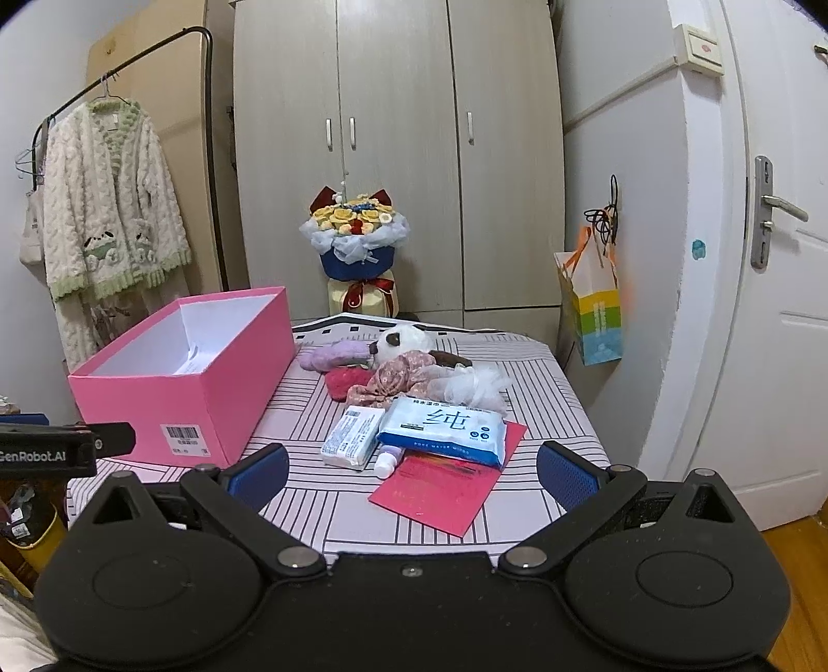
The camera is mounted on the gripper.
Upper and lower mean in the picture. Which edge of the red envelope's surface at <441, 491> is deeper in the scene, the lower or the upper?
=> upper
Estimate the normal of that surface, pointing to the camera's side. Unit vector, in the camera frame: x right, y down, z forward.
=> (-0.02, -0.93, -0.37)
